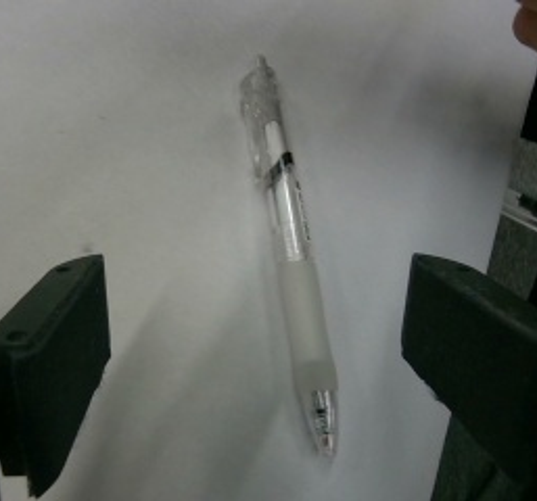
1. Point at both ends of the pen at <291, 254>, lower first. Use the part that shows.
<331, 456> and <252, 59>
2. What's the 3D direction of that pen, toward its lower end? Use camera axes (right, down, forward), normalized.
x=0.15, y=0.87, z=-0.47
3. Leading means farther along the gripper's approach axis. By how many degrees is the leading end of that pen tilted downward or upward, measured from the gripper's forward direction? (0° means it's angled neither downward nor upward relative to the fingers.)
Upward by 43°
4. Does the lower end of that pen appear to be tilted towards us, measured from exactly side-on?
Yes
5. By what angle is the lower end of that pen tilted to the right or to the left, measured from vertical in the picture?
To the right by 11°
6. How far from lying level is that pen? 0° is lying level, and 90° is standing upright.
1°
